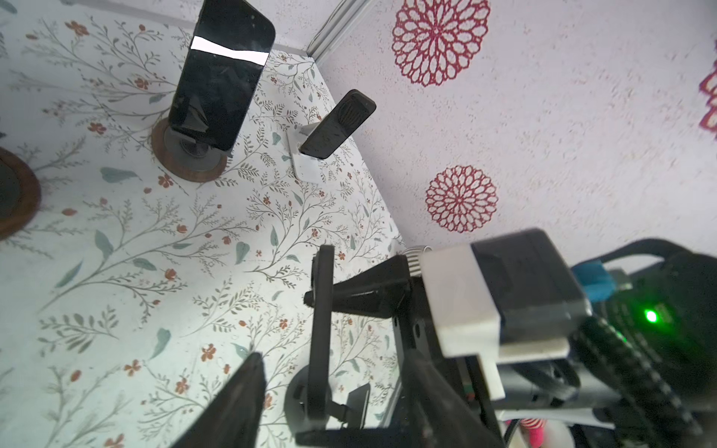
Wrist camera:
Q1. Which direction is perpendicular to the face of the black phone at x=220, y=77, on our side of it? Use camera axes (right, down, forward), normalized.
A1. (0.52, 0.53, -0.66)

